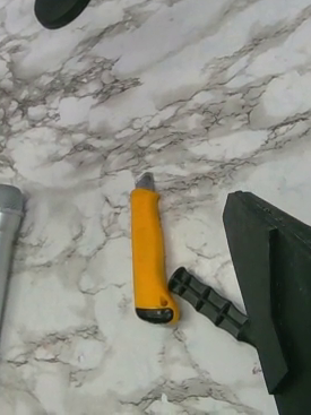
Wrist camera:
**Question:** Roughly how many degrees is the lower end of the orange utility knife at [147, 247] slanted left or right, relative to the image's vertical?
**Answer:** 6 degrees right

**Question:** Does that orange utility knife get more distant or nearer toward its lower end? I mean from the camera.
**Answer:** nearer

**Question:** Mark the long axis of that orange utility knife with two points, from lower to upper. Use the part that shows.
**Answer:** [155, 324] and [140, 174]

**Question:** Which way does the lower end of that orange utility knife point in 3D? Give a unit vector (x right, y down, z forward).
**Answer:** [0.10, 0.90, -0.42]

